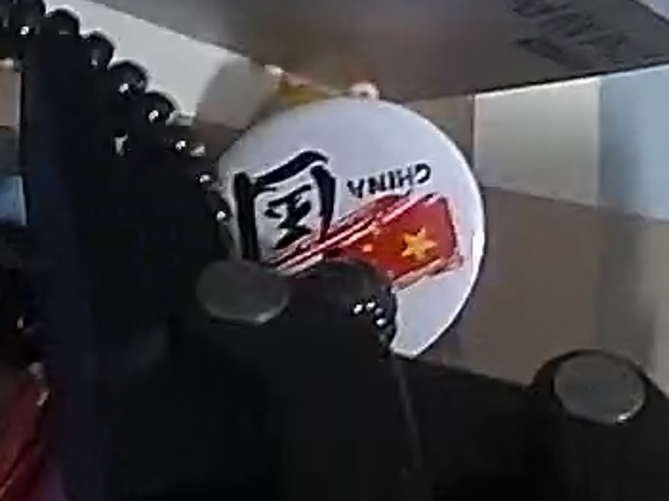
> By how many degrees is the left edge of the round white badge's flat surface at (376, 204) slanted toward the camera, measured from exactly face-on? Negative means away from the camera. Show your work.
Normal (right, down, forward): [0.25, 0.13, -0.96]
Result: 17
